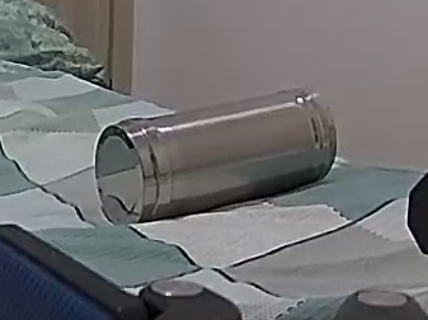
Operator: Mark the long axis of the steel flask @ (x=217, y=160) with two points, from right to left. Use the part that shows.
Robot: (x=337, y=134) and (x=95, y=183)
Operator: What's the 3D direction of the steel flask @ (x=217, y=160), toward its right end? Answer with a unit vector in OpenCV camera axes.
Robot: [0.83, -0.14, 0.54]
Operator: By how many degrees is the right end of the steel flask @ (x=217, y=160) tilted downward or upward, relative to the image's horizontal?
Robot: Upward by 11°
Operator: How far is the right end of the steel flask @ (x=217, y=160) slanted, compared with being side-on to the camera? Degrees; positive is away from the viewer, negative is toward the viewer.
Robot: 33
